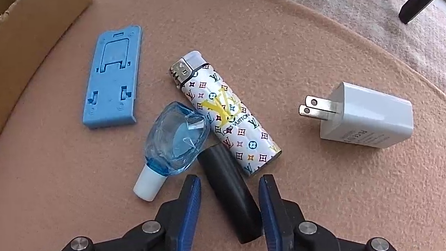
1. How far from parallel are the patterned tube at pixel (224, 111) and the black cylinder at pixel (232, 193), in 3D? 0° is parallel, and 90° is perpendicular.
11°.
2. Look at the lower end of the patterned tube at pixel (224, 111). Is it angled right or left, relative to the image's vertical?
Right.
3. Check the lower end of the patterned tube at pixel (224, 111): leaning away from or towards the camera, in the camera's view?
Towards.
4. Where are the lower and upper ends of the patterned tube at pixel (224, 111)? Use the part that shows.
(265, 166) and (183, 56)
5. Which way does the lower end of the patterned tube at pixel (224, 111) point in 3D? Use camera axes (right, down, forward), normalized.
x=0.56, y=0.78, z=-0.28
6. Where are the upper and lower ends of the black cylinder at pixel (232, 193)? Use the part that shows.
(210, 146) and (255, 239)
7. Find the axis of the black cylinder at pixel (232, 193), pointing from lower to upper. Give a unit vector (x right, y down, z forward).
x=-0.42, y=-0.88, z=0.22
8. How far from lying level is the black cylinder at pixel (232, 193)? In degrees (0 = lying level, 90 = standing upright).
4°.
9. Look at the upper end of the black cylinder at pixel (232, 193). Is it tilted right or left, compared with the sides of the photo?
Left.
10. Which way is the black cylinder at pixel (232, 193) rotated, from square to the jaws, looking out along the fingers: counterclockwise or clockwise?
Counterclockwise.
